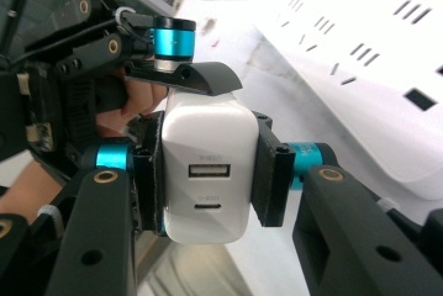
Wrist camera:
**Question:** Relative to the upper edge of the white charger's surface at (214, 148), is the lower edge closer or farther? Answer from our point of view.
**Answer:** farther

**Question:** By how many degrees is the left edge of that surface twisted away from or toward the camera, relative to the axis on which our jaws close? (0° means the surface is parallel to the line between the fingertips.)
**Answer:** 0 degrees

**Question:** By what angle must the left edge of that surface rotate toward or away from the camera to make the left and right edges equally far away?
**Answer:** turn it 7 degrees away from the camera

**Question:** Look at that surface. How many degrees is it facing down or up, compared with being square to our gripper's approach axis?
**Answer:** 1 degree down

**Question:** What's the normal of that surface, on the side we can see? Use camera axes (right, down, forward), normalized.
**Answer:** (0.15, 0.33, -0.93)

